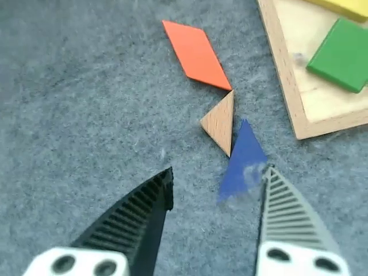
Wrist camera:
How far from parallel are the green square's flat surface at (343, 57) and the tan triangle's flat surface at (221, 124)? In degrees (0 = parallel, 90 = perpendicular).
1 deg
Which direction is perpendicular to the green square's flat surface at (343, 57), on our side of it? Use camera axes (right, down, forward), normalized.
x=-0.25, y=0.03, z=-0.97
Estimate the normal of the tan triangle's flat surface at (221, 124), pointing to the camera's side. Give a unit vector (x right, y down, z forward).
x=-0.26, y=0.02, z=-0.97
